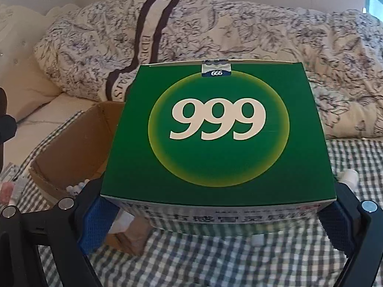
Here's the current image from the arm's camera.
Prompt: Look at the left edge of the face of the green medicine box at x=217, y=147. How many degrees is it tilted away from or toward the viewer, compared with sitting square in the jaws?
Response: away from the viewer by 3 degrees

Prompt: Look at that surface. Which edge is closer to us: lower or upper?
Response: the lower edge

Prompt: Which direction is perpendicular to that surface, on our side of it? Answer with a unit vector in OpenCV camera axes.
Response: x=-0.15, y=-0.44, z=-0.89

